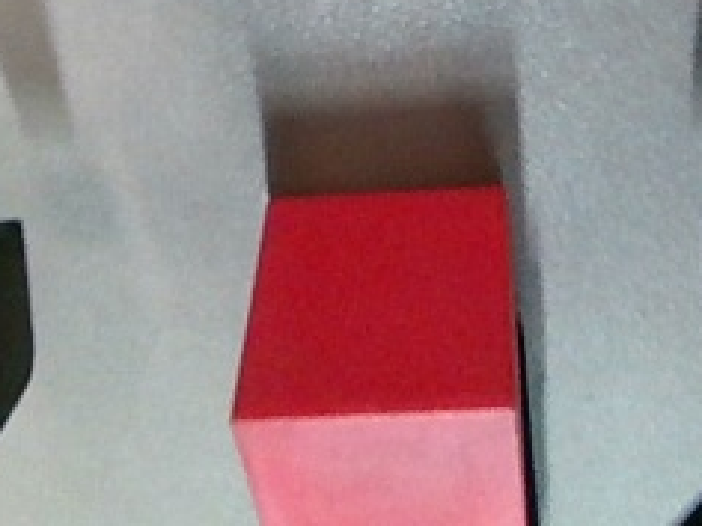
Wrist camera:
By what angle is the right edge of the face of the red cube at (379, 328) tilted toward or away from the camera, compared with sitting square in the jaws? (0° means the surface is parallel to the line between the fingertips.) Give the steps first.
Normal (right, down, forward): (-0.09, -0.61, -0.79)
Line between the fingertips: (1.00, 0.00, -0.07)
Result: Toward the camera by 2°.
